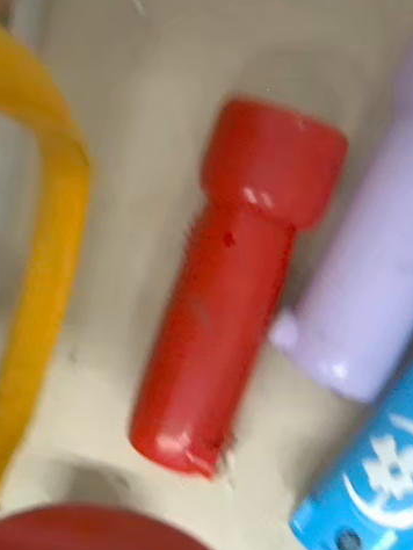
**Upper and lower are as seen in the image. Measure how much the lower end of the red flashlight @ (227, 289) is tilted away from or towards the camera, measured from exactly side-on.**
away by 6 deg

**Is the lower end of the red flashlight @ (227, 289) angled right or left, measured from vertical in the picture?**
left

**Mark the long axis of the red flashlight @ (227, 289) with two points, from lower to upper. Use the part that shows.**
(164, 466) and (291, 110)

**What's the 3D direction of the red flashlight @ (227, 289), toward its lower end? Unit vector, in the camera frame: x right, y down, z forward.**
x=-0.35, y=0.93, z=0.09

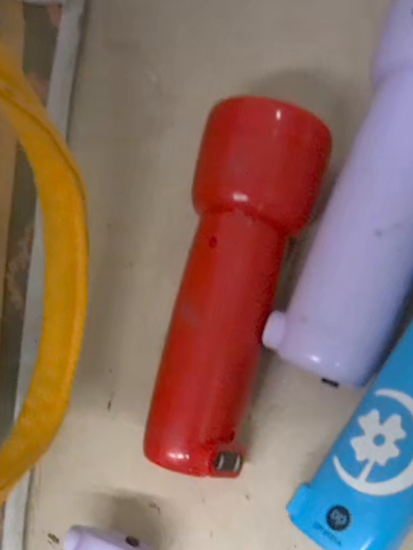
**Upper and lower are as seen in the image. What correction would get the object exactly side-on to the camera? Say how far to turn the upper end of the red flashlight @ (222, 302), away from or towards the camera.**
turn it towards the camera by 6 deg

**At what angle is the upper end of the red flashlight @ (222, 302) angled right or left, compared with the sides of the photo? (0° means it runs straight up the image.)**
right by 14 deg

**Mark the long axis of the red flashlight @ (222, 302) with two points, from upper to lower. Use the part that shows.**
(273, 101) and (179, 473)

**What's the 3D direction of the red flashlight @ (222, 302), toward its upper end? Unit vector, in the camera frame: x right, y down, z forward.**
x=0.25, y=-0.96, z=0.13

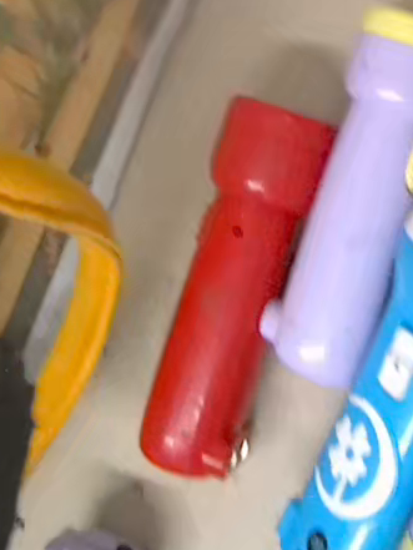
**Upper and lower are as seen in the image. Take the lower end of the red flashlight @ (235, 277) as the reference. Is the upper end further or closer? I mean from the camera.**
closer

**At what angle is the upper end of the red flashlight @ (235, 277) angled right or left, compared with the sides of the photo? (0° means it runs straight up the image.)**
right by 15 deg

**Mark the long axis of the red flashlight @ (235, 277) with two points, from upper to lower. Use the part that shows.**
(281, 108) and (181, 474)

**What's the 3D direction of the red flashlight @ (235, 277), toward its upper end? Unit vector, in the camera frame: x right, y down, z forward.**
x=0.26, y=-0.95, z=-0.19

